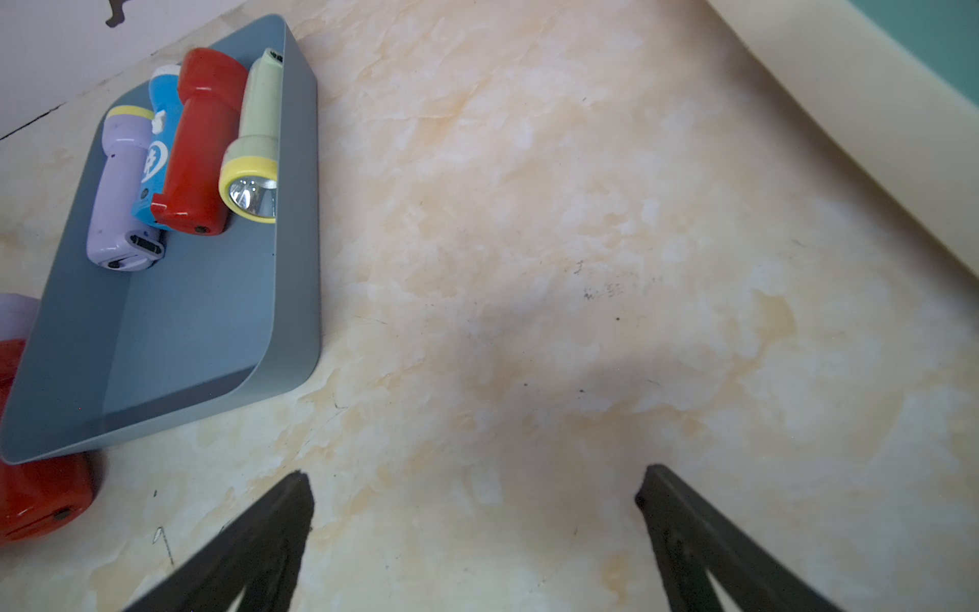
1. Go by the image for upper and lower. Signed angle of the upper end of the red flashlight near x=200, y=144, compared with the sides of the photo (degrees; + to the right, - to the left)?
11
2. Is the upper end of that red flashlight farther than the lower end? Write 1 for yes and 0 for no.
1
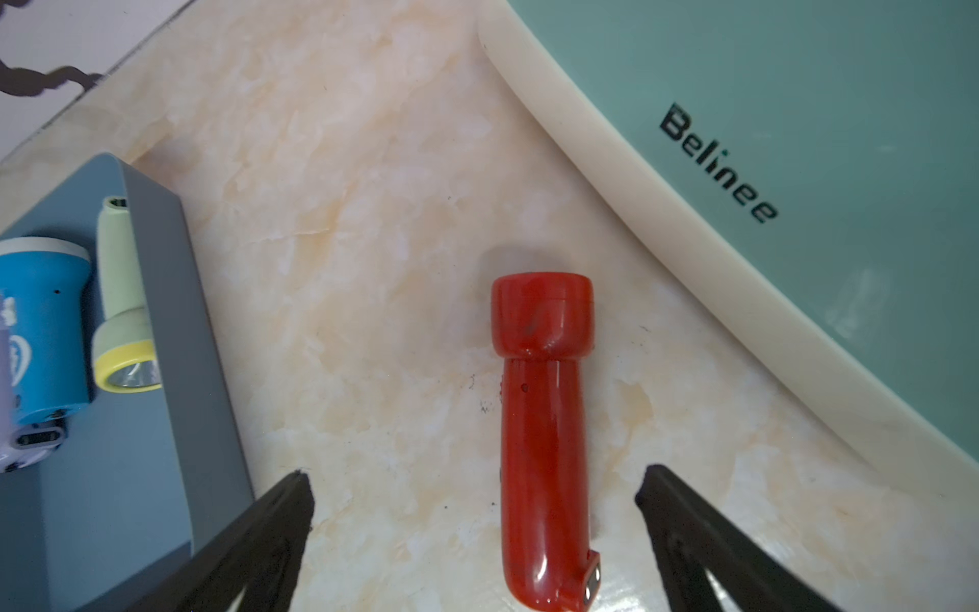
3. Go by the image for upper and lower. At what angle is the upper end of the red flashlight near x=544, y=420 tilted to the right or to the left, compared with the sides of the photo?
Right by 1°.
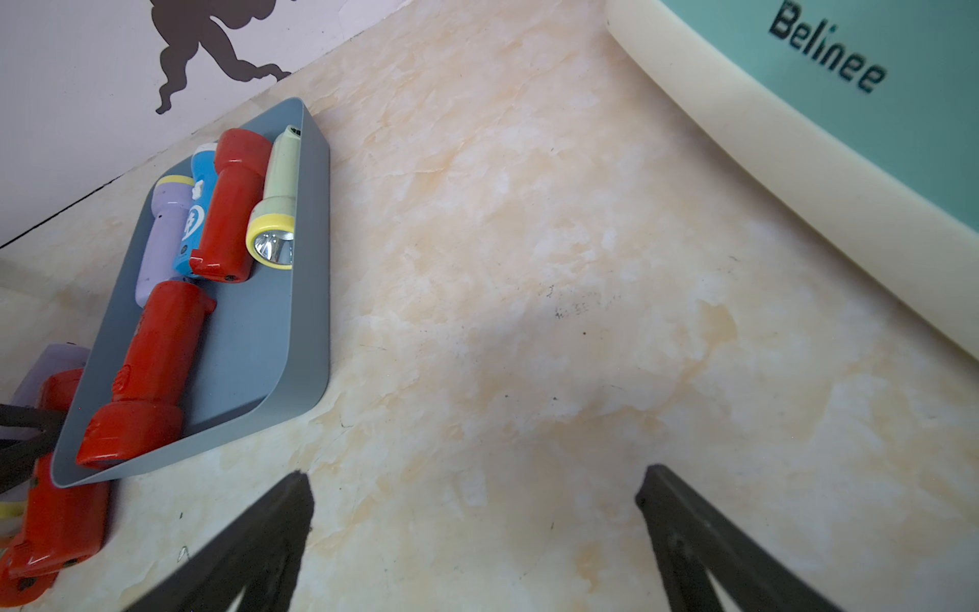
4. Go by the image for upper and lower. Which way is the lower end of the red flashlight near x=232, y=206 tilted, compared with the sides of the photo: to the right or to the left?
Left.
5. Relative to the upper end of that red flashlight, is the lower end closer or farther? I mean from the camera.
Closer.
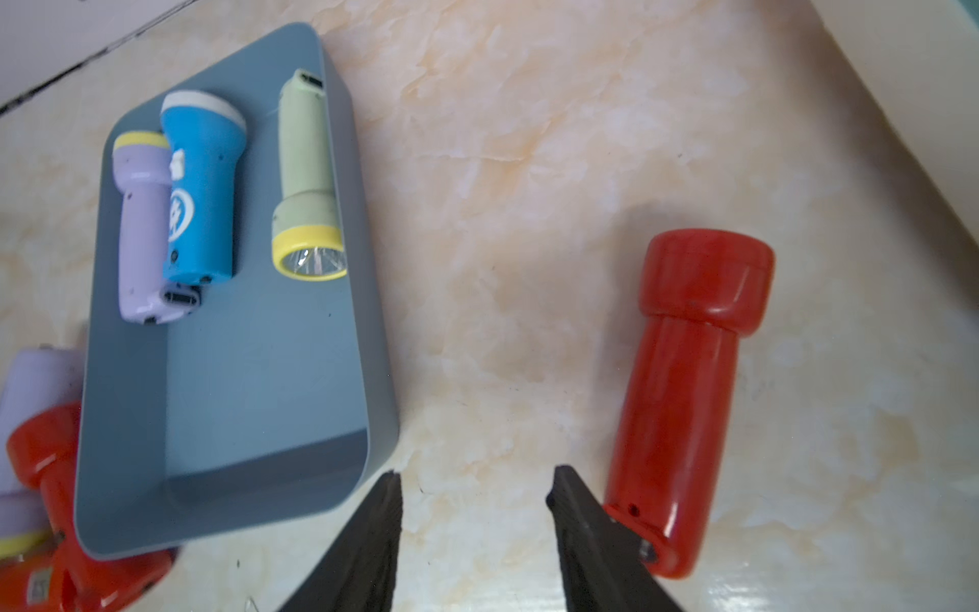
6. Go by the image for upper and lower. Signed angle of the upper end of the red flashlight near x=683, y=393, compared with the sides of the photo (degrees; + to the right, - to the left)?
12
